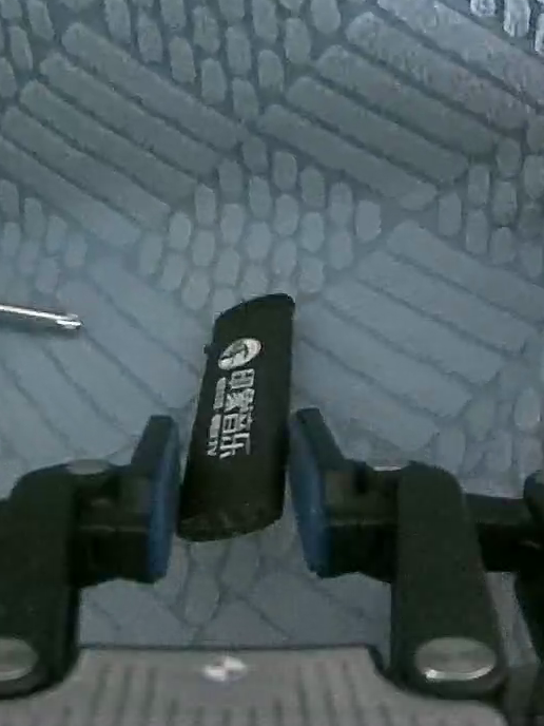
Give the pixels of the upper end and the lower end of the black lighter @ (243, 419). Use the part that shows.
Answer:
(263, 290) and (222, 547)
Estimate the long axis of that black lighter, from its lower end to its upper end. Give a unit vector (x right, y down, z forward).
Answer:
[0.08, -0.67, 0.74]
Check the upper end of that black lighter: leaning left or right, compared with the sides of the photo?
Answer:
right
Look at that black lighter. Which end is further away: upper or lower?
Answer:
upper
